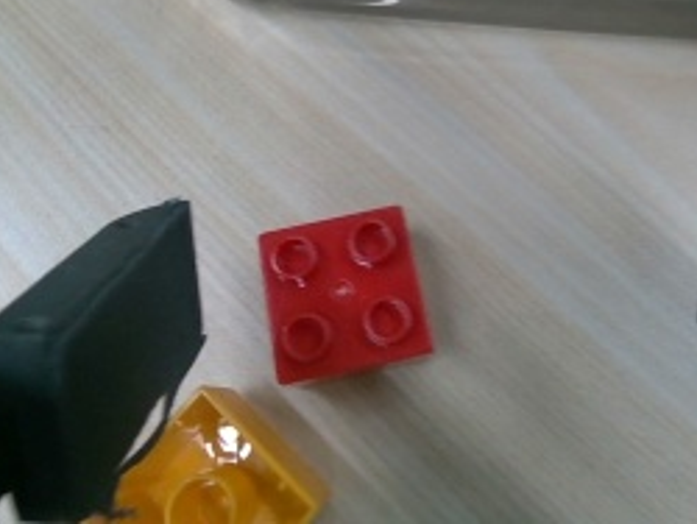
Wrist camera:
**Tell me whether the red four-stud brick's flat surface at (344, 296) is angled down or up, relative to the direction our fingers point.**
up

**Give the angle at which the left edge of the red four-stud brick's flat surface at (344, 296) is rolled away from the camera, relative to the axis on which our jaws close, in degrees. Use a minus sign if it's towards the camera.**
2

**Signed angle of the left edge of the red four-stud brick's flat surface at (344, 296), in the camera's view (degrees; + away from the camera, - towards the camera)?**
6

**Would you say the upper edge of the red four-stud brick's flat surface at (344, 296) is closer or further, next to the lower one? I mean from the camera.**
further

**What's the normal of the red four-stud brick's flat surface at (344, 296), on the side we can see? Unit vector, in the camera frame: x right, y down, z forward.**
(-0.10, -0.26, -0.96)

